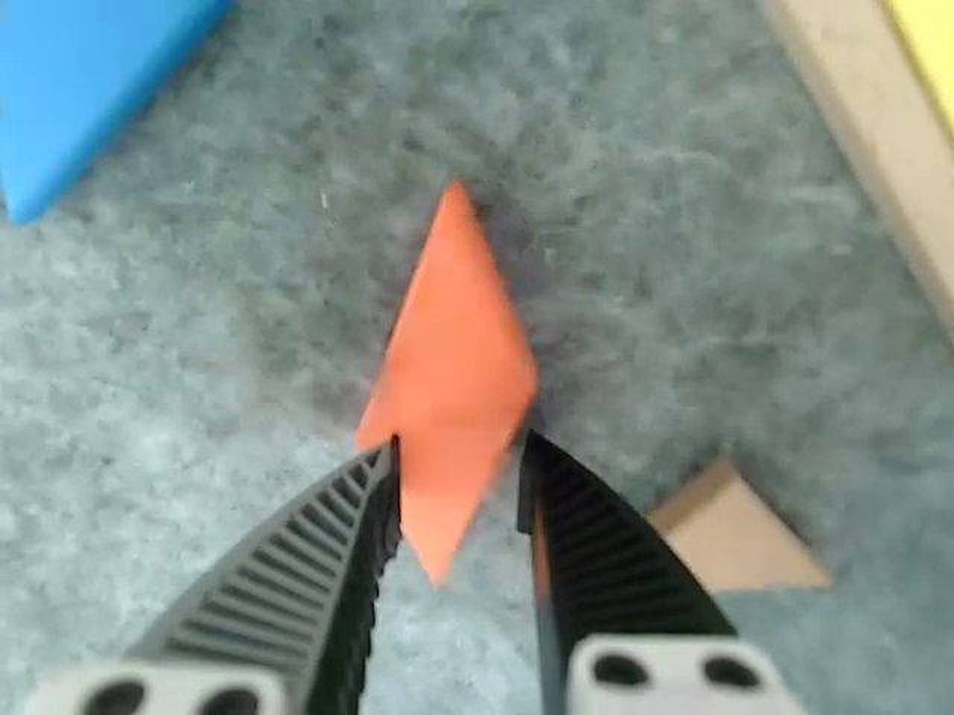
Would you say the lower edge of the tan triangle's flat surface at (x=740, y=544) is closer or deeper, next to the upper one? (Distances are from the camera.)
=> deeper
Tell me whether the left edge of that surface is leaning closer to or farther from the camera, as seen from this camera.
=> closer to the camera
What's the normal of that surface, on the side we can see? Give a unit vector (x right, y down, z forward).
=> x=0.08, y=0.50, z=-0.86
